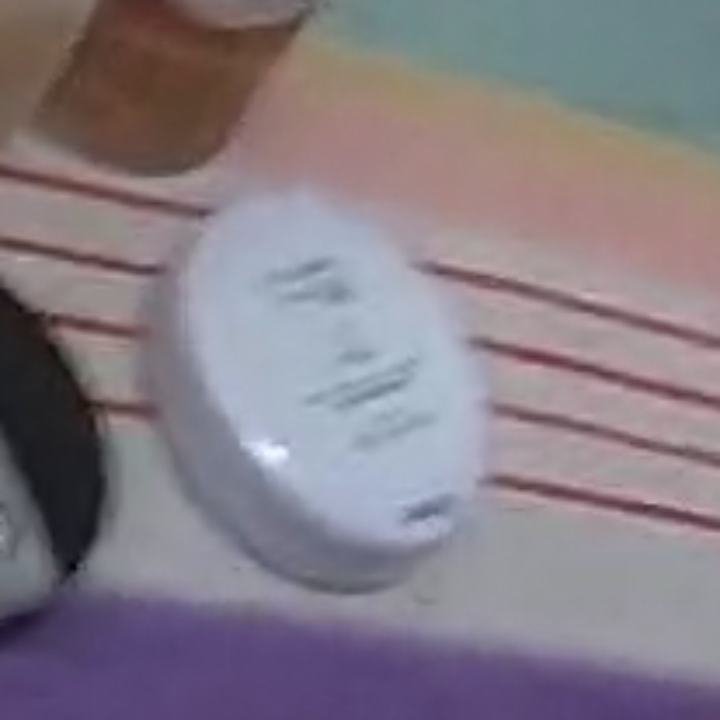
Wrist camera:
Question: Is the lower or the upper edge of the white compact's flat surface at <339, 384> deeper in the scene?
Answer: upper

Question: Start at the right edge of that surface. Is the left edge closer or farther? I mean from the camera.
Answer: closer

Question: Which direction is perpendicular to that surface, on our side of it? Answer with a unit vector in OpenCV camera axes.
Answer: [0.54, -0.50, -0.68]

